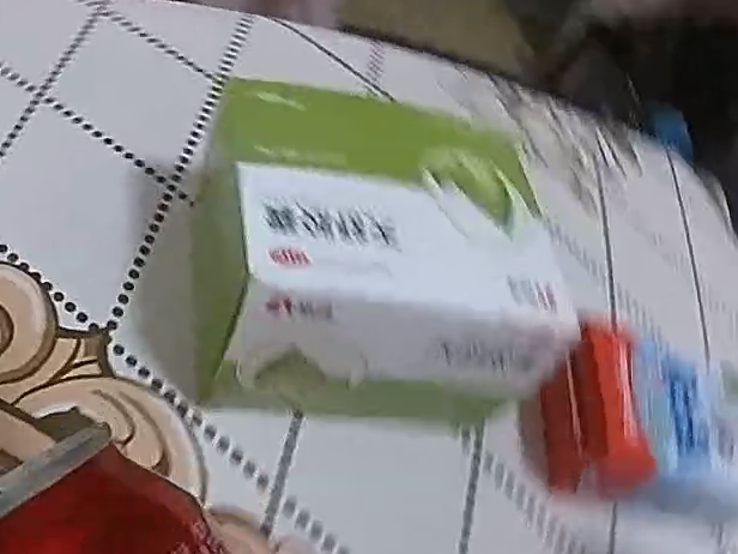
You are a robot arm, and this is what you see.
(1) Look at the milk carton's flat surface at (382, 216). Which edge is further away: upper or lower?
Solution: Upper.
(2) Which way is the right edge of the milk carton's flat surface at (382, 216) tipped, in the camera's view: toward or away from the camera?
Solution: Away.
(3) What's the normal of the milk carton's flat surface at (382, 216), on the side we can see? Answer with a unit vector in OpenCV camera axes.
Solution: x=0.37, y=-0.56, z=-0.75
